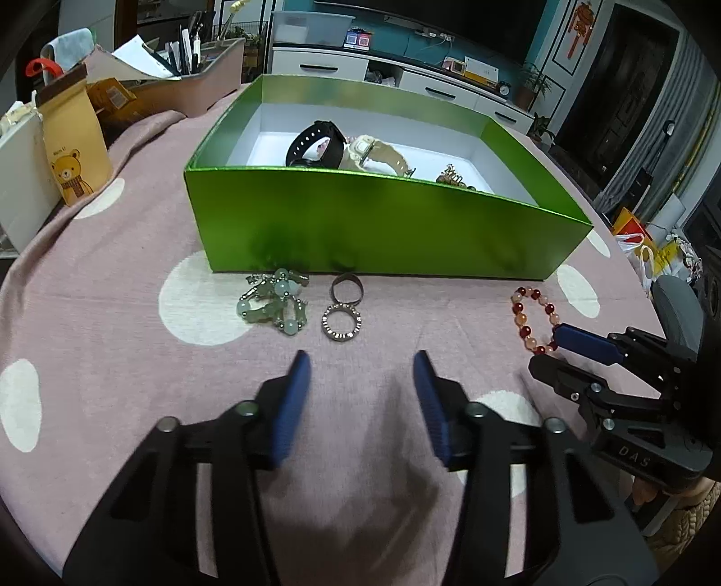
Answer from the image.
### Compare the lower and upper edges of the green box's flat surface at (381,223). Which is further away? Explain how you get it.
Normal (right, down, forward): [0.12, 0.84, -0.53]
Result: Lower.

